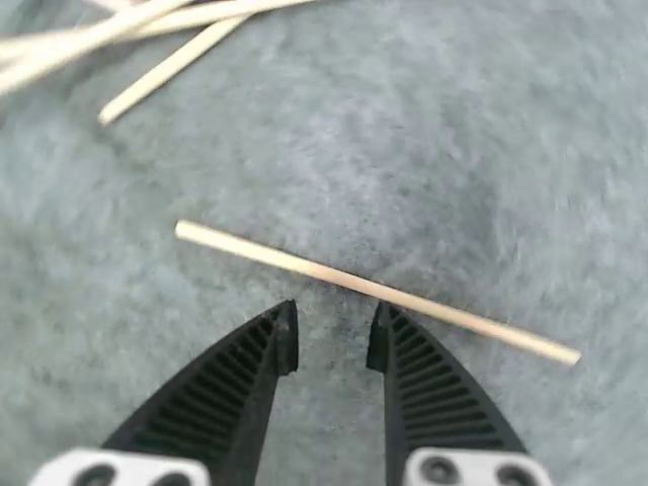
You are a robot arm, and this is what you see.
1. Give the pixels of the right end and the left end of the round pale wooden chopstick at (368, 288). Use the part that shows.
(580, 357) and (176, 226)
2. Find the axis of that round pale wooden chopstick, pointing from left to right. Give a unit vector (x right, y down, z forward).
[0.92, 0.32, 0.24]
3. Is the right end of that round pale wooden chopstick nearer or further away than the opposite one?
further away
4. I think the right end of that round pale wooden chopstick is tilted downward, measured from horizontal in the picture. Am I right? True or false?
true
